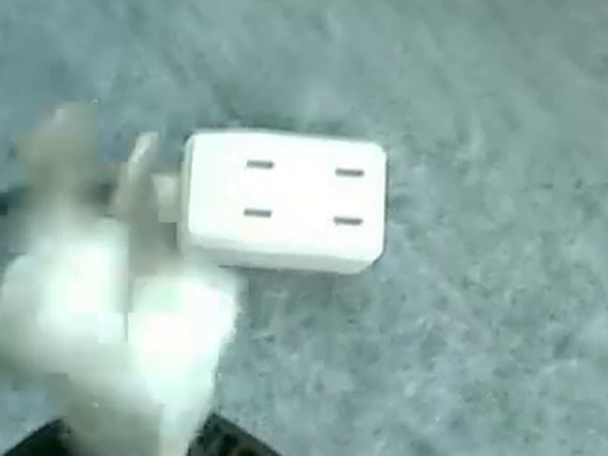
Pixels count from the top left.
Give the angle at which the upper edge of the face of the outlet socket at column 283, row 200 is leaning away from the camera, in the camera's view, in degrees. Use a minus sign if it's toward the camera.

20

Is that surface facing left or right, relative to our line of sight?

Right

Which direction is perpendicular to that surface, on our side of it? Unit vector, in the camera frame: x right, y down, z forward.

[0.19, -0.31, -0.93]

